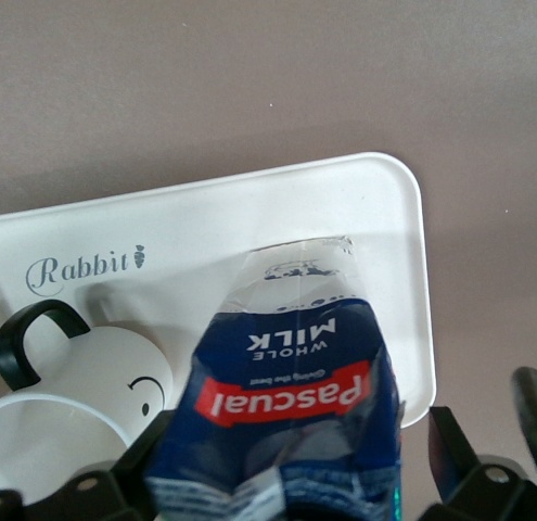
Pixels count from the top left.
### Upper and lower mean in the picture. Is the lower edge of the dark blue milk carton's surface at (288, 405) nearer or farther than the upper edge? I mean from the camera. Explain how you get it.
Normal (right, down, forward): [-0.15, -0.92, -0.36]
Result: nearer

